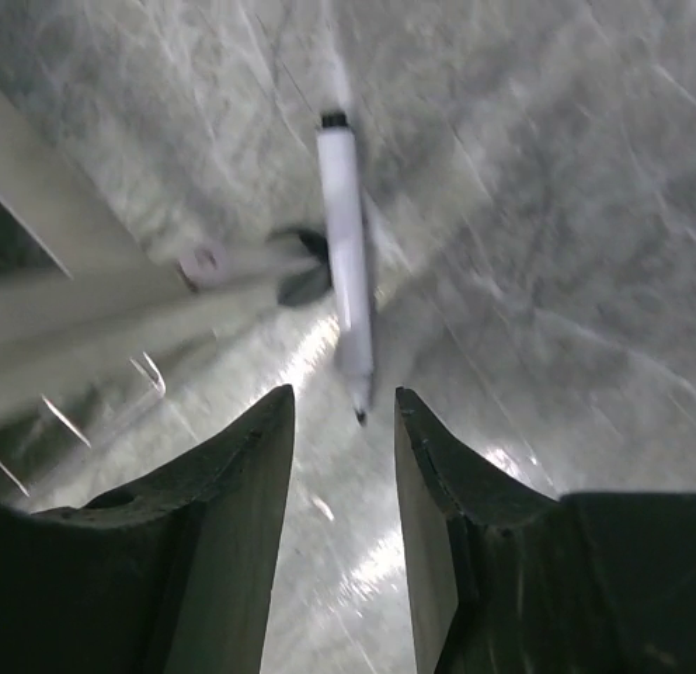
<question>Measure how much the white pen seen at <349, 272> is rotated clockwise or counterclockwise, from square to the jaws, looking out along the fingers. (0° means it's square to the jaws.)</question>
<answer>5 degrees counterclockwise</answer>
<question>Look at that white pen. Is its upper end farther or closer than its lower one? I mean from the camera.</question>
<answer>Closer</answer>
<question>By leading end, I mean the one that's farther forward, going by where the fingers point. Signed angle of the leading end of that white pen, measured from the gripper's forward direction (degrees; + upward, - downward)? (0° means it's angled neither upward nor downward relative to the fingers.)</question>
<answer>60</answer>
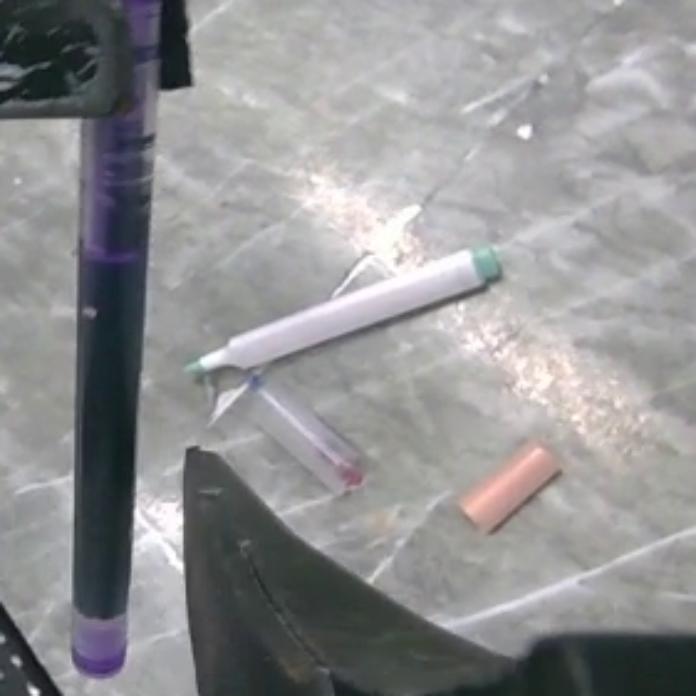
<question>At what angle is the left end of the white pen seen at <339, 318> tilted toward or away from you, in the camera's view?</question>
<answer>10 degrees away from me</answer>
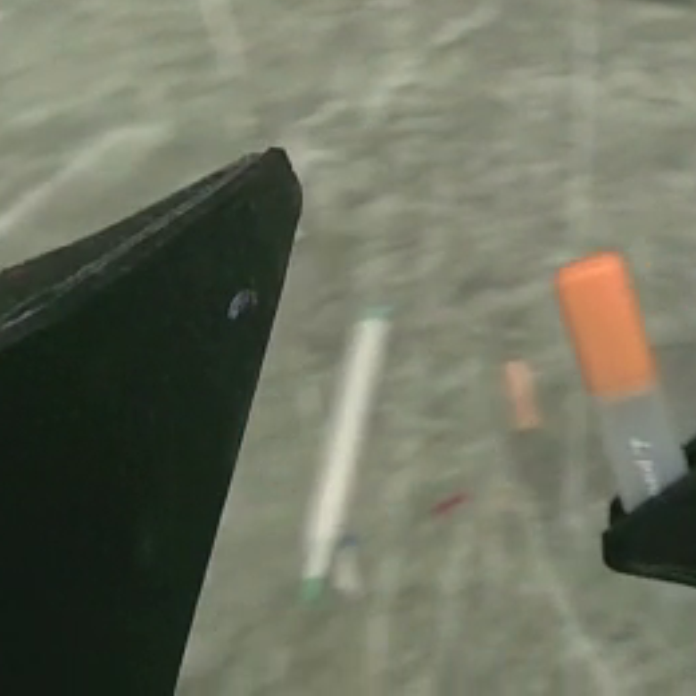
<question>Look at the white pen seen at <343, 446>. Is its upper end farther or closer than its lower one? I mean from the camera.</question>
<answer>Farther</answer>
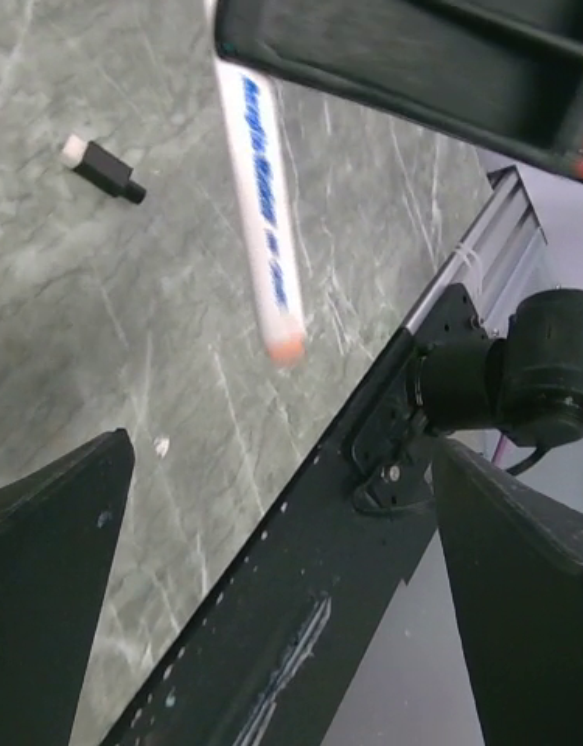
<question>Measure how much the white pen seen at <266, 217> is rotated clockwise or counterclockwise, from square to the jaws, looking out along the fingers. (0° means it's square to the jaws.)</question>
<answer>7 degrees counterclockwise</answer>
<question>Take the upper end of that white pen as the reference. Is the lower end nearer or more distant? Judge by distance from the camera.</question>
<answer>More distant</answer>
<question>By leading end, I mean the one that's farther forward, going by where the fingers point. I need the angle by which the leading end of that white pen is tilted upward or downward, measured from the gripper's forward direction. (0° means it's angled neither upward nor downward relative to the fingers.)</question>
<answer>69 degrees upward</answer>
